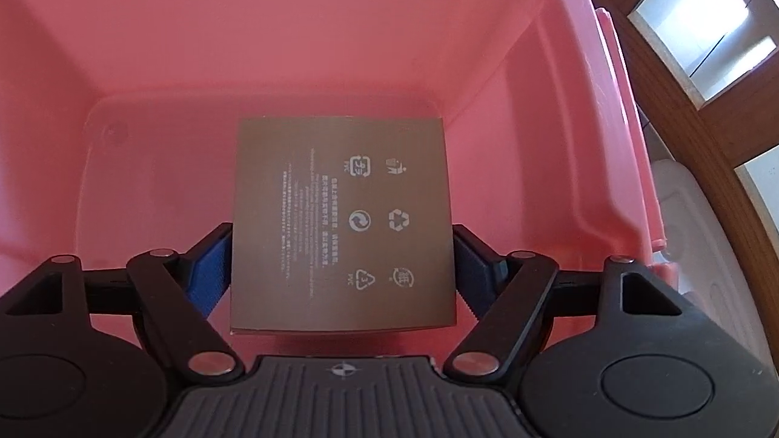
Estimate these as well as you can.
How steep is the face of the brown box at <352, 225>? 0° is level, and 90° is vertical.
1°
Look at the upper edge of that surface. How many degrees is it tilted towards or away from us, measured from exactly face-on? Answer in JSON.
{"direction": "away", "degrees": 11}
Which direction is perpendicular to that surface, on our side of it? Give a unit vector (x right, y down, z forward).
x=0.14, y=-0.20, z=-0.97
